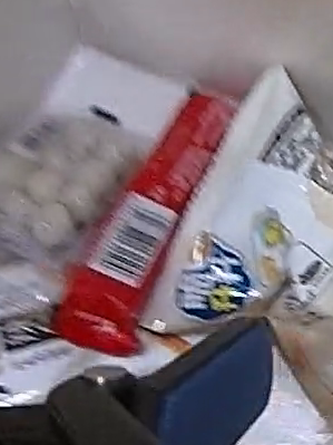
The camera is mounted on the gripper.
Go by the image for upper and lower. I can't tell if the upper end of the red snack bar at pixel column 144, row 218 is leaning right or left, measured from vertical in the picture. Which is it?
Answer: right
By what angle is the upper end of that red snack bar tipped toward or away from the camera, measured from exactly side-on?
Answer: 32° away
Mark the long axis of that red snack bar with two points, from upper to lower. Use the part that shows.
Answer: column 218, row 93 and column 77, row 346
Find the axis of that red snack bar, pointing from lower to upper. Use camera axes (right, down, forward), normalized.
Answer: x=0.42, y=-0.74, z=0.53
